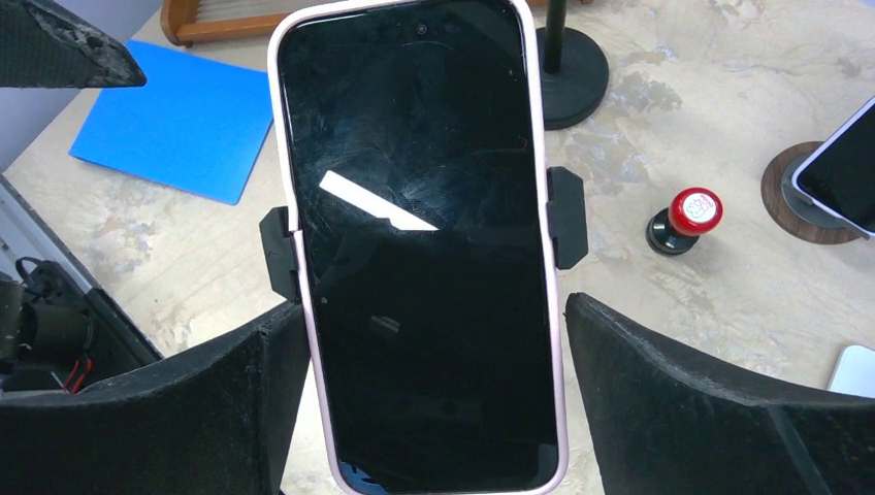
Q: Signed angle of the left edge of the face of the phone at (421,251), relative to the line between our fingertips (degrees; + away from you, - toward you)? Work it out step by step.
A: Normal (right, down, forward): (-0.11, 0.12, -0.99)
Line between the fingertips: (1.00, 0.00, -0.02)
Result: 5
